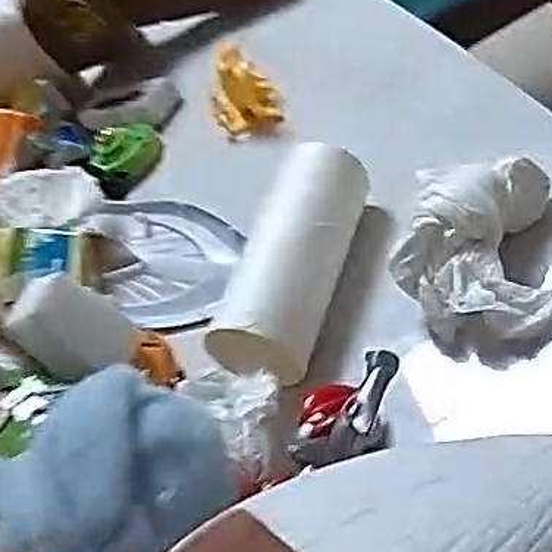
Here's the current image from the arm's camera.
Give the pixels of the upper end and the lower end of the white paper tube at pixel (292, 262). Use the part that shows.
(340, 149) and (244, 376)
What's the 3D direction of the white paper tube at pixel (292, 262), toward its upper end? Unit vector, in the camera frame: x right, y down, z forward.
[0.33, -0.77, 0.55]
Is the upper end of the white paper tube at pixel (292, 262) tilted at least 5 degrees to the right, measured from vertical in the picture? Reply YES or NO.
YES
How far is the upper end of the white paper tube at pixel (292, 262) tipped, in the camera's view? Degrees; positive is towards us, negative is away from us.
-36
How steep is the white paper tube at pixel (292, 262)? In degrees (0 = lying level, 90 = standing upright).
0 degrees
